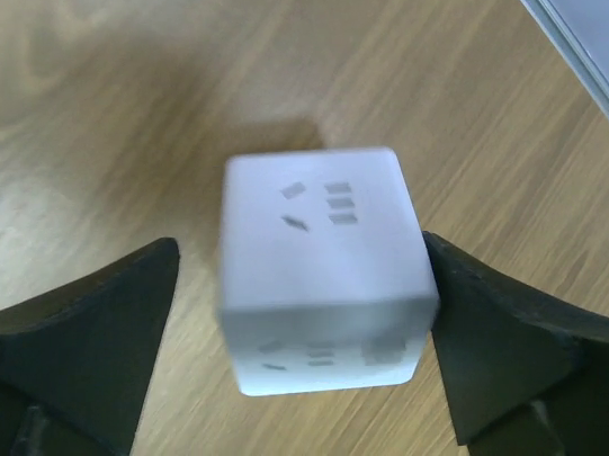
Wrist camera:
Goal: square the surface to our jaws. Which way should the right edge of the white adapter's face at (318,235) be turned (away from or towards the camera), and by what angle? Turn it towards the camera by 2°.
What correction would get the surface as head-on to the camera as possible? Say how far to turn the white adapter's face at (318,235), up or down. Turn it down by 37°.
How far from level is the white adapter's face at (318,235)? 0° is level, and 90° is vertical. 60°.
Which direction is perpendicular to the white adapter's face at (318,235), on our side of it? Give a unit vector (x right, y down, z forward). (0.00, -0.61, -0.79)
